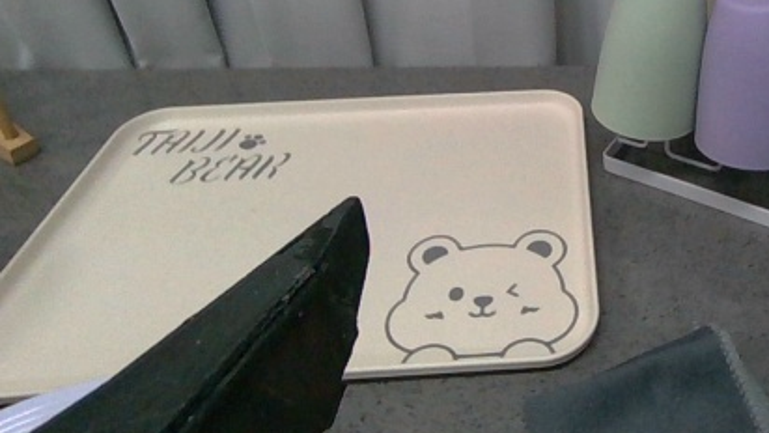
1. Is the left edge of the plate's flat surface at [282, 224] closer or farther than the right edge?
farther
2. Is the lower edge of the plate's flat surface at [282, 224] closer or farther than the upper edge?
closer
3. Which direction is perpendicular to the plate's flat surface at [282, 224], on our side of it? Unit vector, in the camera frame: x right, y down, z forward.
(-0.19, -0.74, -0.64)
